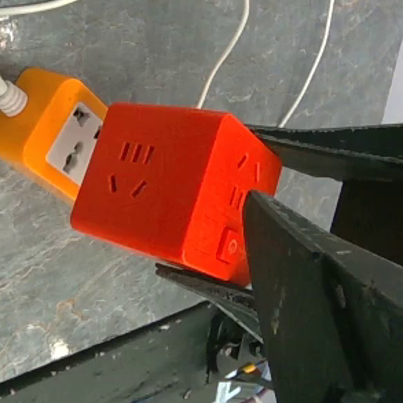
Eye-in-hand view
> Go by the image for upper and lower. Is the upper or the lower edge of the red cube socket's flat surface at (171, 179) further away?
The upper edge
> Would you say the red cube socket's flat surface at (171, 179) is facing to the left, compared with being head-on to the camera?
Yes
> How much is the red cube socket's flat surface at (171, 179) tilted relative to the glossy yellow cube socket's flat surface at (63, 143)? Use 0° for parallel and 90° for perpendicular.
89°
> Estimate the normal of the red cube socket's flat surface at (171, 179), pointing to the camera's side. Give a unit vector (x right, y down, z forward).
x=-0.45, y=-0.26, z=-0.86
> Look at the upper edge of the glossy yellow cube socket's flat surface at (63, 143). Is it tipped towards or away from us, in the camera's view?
Towards us
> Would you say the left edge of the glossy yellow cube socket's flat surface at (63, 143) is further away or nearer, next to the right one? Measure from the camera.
Nearer
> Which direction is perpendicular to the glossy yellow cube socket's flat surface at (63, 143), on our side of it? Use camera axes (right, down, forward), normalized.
x=0.81, y=0.28, z=-0.52
